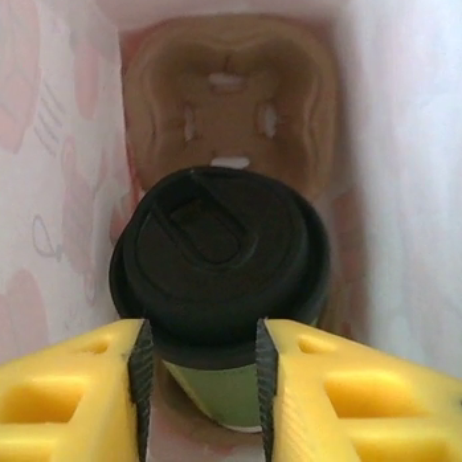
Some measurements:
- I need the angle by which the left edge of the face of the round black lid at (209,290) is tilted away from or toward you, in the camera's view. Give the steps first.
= Normal (right, down, forward): x=-0.03, y=-0.38, z=-0.92
Result: 4° away
